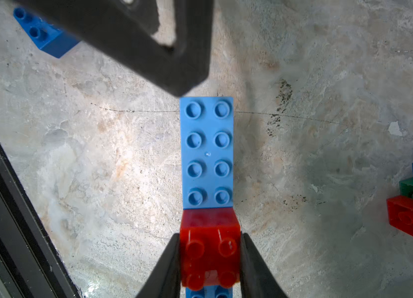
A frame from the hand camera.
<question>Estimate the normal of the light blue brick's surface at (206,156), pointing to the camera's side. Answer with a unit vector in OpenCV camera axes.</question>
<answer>[0.07, 0.10, -0.99]</answer>
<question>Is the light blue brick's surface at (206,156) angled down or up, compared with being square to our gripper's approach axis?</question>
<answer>up</answer>
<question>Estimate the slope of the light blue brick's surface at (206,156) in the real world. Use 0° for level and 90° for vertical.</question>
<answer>1°</answer>
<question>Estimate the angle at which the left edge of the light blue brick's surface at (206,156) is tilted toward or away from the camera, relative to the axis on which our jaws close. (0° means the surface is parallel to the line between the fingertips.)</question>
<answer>4° toward the camera</answer>
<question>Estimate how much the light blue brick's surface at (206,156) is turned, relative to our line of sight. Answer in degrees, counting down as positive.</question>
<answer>8</answer>
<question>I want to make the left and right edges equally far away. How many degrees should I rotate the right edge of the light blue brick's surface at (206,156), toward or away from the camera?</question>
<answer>turn it 4° toward the camera</answer>
